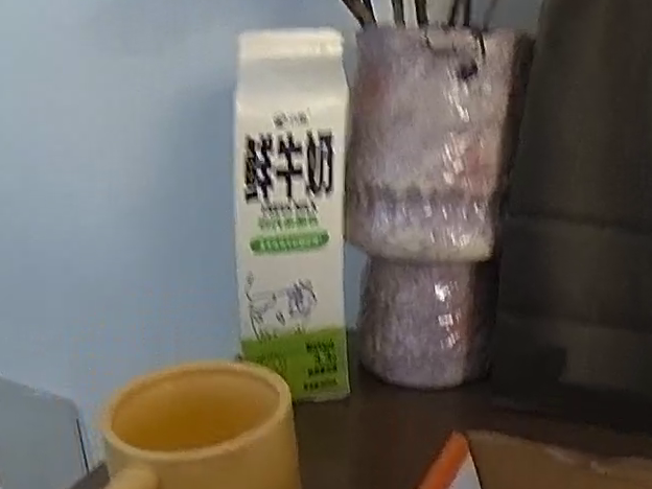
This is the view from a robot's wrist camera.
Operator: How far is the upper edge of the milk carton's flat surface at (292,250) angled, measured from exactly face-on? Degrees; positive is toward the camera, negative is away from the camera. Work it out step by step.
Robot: Normal (right, down, forward): x=0.15, y=0.23, z=-0.96
Result: 14
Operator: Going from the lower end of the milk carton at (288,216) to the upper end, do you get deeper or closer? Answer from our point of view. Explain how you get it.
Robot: Ends: upper (296,29); lower (299,402)
Axis, lower to upper (right, down, forward): x=-0.03, y=-0.98, z=-0.22
Result: closer
